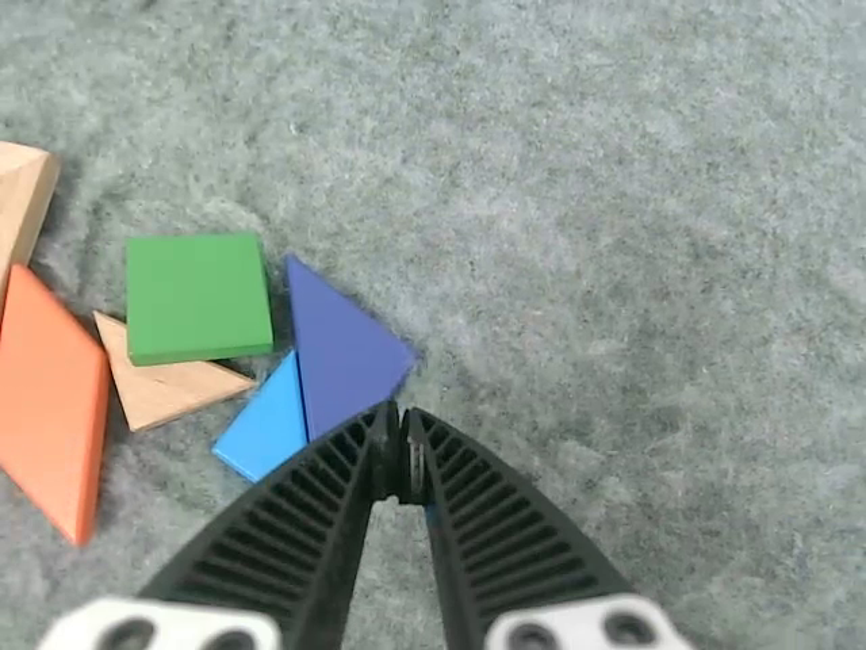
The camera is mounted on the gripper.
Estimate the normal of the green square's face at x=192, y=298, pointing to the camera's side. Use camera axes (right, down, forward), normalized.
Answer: [0.20, -0.36, -0.91]
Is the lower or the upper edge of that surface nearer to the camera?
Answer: the lower edge
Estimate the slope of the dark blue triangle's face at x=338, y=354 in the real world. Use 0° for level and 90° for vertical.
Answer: 1 degree
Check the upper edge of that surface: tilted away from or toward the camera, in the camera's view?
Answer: away from the camera
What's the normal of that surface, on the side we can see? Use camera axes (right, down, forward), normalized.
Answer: [0.18, -0.26, -0.95]
